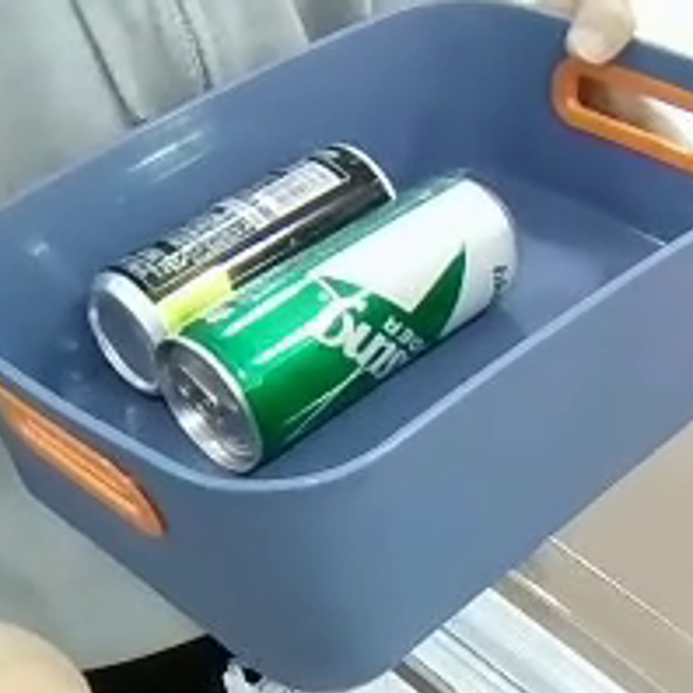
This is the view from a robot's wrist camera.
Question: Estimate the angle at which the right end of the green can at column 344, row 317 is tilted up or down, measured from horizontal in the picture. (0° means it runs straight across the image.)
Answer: Up by 36°.

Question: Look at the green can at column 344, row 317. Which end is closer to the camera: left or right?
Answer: Left.

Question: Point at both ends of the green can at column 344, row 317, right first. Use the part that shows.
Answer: column 503, row 205 and column 188, row 434

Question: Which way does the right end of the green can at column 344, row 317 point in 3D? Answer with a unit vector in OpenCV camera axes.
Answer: (0.69, -0.53, 0.49)

